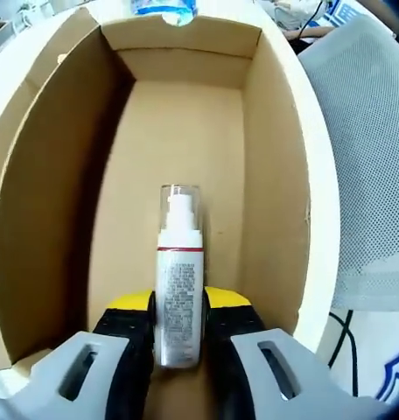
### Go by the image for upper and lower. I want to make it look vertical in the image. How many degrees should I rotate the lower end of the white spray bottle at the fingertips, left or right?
0°

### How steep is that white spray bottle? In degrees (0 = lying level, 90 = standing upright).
12°

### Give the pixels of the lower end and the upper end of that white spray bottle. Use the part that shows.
(180, 368) and (180, 185)

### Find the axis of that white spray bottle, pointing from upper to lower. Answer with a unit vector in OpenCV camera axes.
x=0.04, y=0.93, z=-0.36

